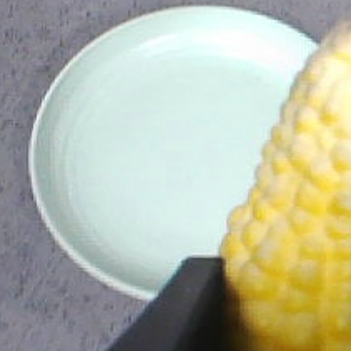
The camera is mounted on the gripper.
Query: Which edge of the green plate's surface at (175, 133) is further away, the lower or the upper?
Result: Upper
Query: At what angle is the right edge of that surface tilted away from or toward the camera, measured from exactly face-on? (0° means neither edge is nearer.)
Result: 4° toward
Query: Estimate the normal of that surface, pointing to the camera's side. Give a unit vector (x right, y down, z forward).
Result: x=-0.06, y=-0.47, z=-0.88
